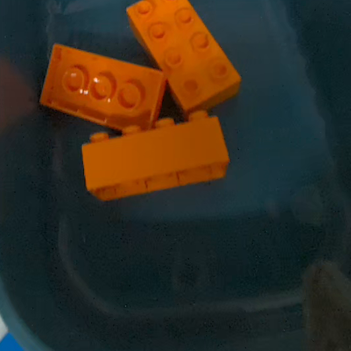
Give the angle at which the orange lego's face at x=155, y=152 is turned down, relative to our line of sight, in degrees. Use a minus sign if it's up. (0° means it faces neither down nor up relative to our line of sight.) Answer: -12
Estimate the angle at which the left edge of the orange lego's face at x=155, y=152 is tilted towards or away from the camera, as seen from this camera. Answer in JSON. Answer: {"direction": "away", "degrees": 4}
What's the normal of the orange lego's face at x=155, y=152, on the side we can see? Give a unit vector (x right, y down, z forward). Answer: (-0.03, -0.16, -0.99)
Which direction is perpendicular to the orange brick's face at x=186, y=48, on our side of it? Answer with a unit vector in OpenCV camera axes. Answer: (-0.04, -0.17, -0.98)
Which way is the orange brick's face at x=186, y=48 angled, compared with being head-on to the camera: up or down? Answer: Up.
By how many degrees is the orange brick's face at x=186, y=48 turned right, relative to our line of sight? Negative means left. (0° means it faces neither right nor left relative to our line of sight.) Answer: -2
